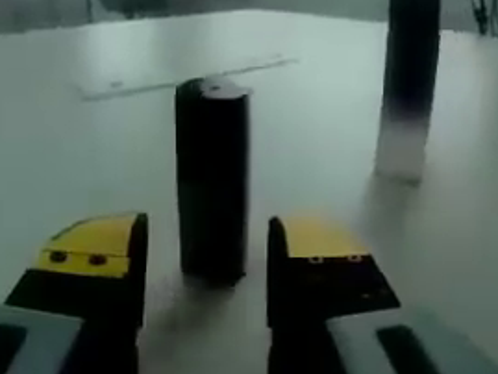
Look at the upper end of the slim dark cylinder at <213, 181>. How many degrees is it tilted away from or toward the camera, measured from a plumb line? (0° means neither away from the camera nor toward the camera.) 2 deg toward the camera
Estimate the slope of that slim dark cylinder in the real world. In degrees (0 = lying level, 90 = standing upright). 87 deg
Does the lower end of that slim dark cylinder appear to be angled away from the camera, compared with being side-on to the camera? yes
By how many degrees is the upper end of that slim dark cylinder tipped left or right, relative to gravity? 2 deg right
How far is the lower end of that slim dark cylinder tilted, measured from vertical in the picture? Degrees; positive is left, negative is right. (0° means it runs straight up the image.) 0
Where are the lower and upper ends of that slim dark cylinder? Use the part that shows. <212, 284> and <213, 78>
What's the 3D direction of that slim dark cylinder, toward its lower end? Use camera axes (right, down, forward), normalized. (-0.04, 0.84, 0.55)
